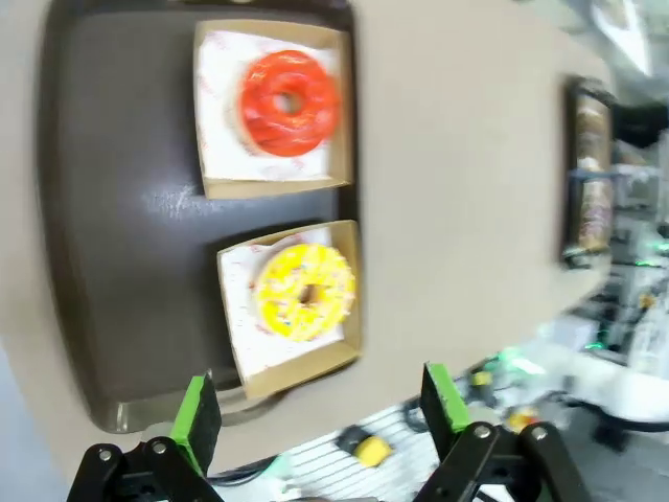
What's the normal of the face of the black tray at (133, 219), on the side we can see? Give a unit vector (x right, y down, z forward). [0.51, 0.16, -0.84]
